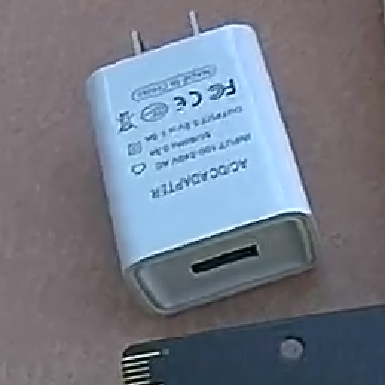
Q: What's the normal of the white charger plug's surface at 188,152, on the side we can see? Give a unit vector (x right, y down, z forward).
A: (-0.29, -0.49, -0.82)
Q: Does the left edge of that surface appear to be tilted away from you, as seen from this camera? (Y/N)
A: Y
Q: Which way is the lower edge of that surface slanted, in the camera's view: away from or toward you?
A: toward
